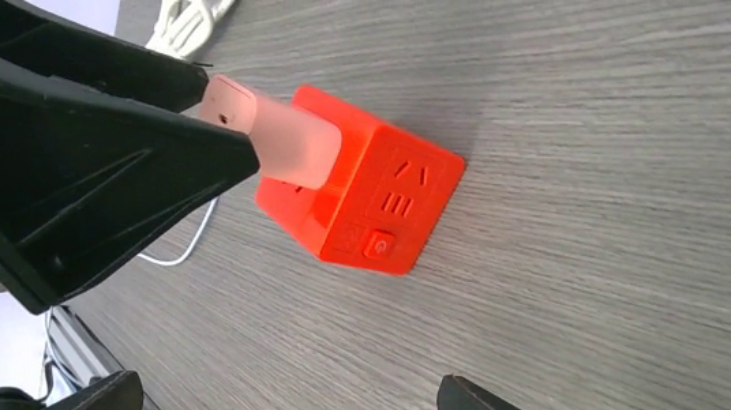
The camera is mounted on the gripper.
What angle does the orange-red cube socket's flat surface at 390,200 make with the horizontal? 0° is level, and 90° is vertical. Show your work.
Normal (right, down, forward): x=0.53, y=0.40, z=-0.74
Up: x=-0.69, y=-0.20, z=-0.69
Result: 86°
